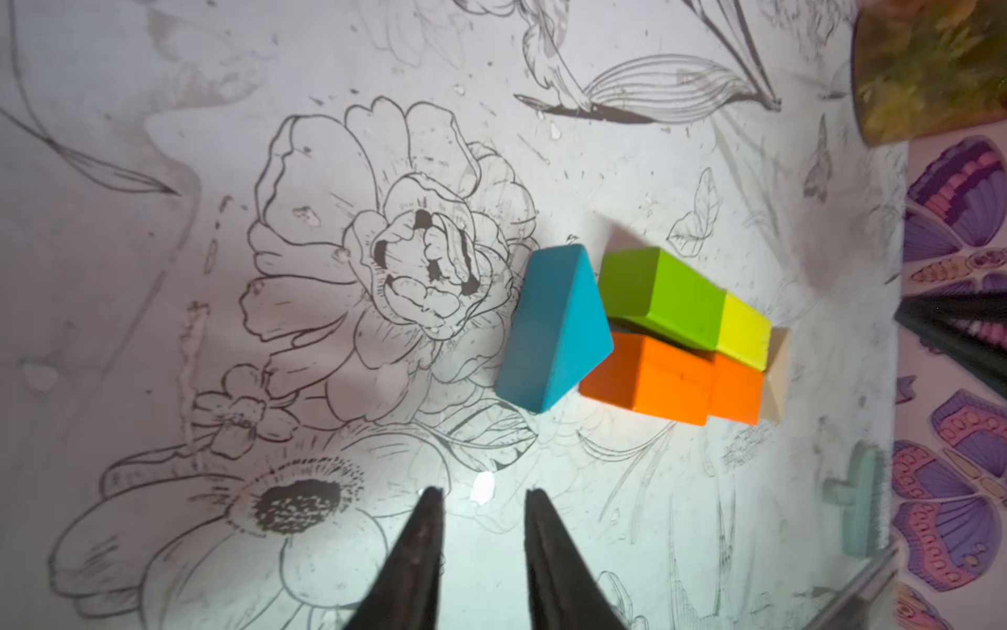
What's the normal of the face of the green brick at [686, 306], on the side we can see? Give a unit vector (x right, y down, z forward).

(0.57, 0.05, -0.82)

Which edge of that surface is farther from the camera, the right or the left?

the right edge

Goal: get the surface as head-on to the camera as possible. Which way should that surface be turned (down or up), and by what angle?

turn it up by 3 degrees

